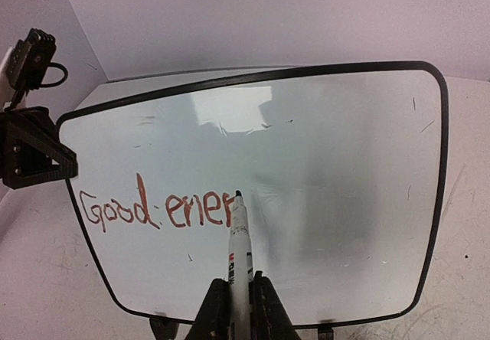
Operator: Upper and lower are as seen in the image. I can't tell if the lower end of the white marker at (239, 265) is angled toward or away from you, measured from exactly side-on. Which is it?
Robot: toward
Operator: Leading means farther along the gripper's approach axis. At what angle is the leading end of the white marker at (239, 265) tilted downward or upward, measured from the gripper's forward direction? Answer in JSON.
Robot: {"direction": "down", "degrees": 4}
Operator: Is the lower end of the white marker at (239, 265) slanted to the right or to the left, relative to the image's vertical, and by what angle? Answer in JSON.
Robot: {"direction": "none", "degrees": 0}
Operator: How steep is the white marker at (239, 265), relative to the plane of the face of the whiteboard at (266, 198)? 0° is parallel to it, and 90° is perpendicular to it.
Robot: 77 degrees
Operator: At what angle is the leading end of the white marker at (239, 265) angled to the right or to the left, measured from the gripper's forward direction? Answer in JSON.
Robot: {"direction": "none", "degrees": 0}
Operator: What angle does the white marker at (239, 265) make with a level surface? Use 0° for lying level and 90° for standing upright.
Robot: 23 degrees
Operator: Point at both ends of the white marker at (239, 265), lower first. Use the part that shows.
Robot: (240, 339) and (239, 191)
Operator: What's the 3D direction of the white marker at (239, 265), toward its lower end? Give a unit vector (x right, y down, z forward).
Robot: x=0.02, y=0.43, z=-0.90
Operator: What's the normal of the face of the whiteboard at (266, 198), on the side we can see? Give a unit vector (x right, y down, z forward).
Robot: x=-0.16, y=0.30, z=-0.94
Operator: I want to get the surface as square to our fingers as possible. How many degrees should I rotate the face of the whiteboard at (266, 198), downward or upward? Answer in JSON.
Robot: {"turn": "down", "degrees": 11}
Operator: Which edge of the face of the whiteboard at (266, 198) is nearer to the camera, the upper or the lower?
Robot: the upper edge
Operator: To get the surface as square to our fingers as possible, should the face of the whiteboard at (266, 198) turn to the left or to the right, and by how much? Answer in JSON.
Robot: {"turn": "right", "degrees": 11}
